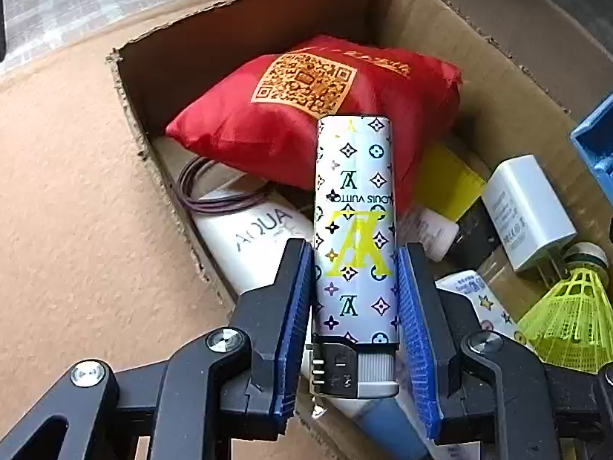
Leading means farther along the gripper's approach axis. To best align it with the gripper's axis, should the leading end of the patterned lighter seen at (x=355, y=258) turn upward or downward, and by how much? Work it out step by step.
Ends: upper (x=351, y=116); lower (x=359, y=398)
Axis, lower to upper (right, down, forward): [0.01, -0.97, 0.22]
Fingers: [0.08, -0.46, 0.88]
Result: turn it 49 degrees down
